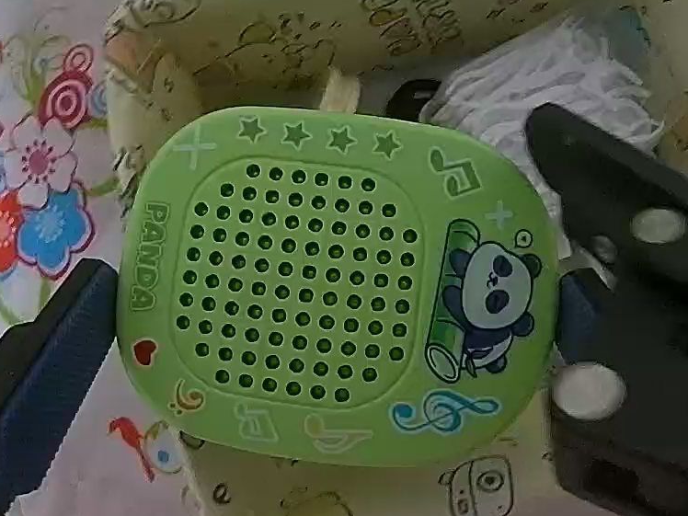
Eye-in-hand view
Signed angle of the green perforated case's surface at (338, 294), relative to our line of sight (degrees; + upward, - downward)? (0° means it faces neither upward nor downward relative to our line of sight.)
1
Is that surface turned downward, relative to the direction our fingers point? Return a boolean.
False
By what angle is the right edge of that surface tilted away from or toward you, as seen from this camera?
0 degrees
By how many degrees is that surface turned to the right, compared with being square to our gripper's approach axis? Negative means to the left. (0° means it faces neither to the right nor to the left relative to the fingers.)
-2
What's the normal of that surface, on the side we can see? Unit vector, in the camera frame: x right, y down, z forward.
(0.00, -0.08, -1.00)
